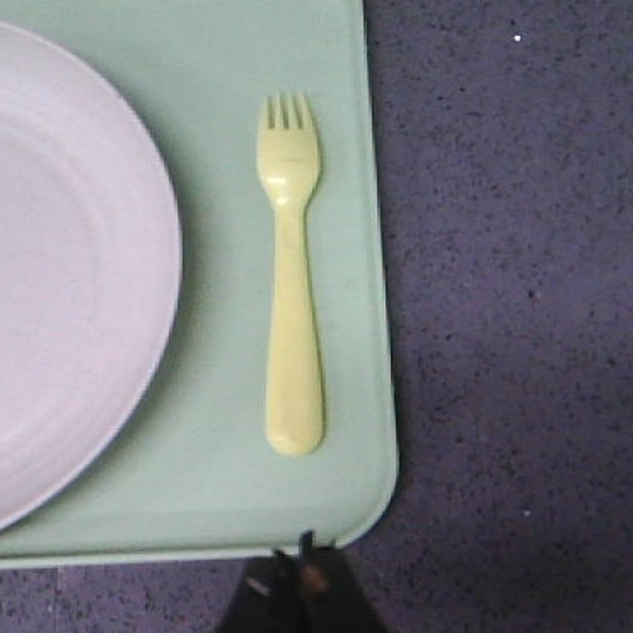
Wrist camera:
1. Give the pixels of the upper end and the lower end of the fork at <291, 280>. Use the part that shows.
<288, 94> and <293, 454>
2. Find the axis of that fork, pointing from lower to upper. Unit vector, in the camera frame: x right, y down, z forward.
(-0.02, -0.93, 0.36)
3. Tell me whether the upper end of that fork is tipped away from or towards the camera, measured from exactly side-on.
away
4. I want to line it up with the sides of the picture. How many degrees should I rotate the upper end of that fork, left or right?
turn it right by 1°
